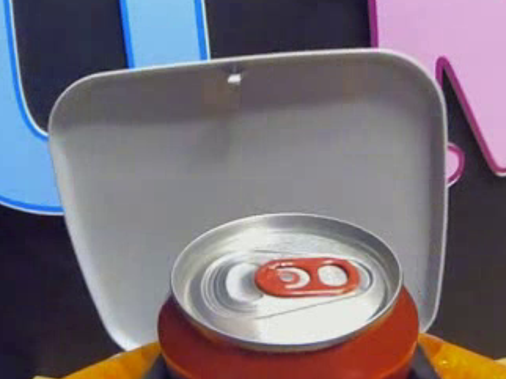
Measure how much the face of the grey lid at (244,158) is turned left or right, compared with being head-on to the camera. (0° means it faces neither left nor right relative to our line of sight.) 2° left
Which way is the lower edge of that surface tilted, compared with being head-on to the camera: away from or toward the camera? away
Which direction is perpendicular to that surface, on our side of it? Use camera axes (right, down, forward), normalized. (-0.02, 0.38, -0.93)
